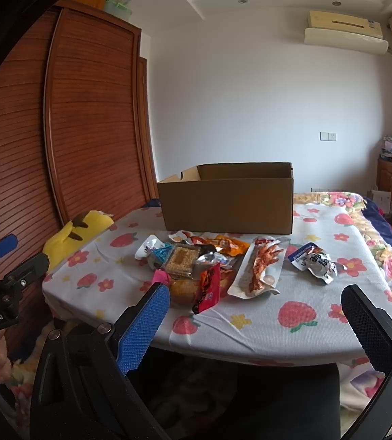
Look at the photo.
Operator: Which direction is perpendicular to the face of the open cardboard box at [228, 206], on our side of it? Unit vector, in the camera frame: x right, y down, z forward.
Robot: [-0.38, 0.43, -0.82]
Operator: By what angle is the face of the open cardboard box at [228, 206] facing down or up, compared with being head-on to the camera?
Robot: 23° down
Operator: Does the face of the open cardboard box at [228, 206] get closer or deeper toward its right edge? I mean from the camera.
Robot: closer
